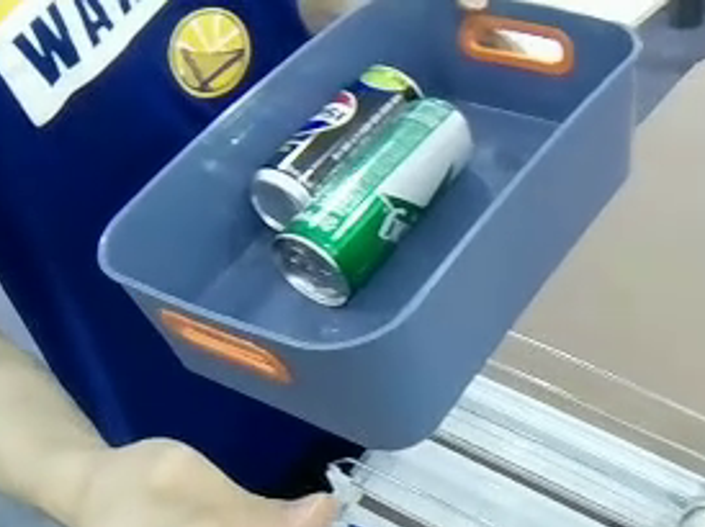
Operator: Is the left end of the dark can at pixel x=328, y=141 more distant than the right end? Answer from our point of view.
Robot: No
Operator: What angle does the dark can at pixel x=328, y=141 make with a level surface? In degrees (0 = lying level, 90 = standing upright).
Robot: 3°
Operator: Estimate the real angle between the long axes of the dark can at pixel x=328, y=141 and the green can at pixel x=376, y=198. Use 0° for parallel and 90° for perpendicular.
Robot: 3°
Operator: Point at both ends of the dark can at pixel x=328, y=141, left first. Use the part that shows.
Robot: x=256, y=214 and x=403, y=71
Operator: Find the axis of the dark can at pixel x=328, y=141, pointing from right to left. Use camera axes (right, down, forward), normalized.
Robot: x=-0.55, y=0.66, z=-0.51
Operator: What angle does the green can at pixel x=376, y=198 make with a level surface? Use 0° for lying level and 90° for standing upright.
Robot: 1°
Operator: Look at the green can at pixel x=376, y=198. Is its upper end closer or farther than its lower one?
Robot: Farther
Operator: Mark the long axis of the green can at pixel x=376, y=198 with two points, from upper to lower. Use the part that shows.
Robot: x=460, y=112 and x=295, y=288
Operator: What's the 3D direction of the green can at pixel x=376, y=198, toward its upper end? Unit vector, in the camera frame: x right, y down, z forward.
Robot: x=0.58, y=-0.67, z=0.47
